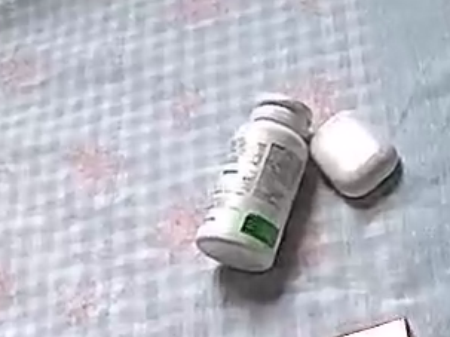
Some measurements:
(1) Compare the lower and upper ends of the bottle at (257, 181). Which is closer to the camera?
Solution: lower
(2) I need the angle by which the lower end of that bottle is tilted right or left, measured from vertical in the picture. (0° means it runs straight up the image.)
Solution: 20 degrees left
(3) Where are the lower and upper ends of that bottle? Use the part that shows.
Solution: (227, 267) and (290, 96)
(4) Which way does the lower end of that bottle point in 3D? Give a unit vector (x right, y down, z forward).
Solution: (-0.33, 0.86, -0.39)
